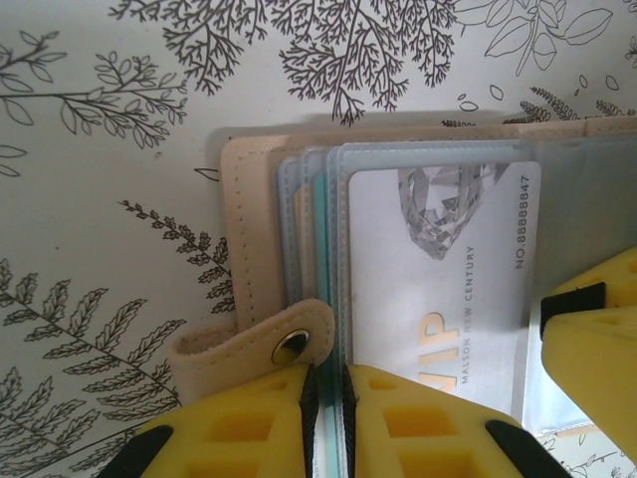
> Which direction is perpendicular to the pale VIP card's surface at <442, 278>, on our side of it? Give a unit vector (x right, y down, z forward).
[0.33, 0.19, -0.92]
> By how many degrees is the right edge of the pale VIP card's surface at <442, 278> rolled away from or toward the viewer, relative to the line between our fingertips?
20° away
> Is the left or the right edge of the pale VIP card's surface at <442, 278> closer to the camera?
Left
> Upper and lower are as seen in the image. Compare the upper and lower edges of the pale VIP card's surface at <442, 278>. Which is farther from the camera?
Lower
